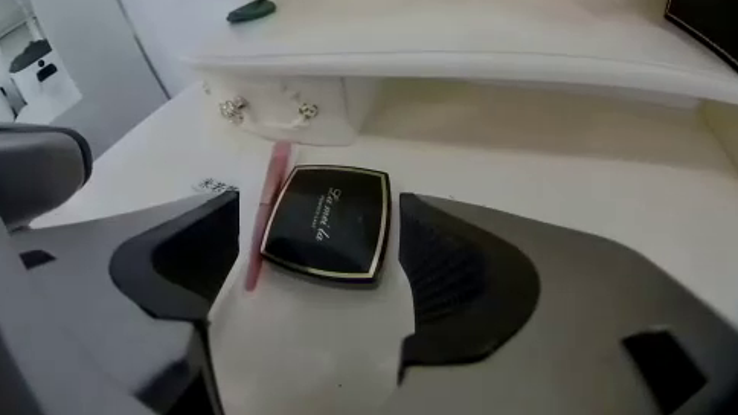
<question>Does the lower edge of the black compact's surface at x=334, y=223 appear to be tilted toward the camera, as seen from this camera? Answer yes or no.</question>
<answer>Yes.</answer>
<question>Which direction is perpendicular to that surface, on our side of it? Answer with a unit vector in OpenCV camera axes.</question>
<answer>[-0.06, -0.41, -0.91]</answer>
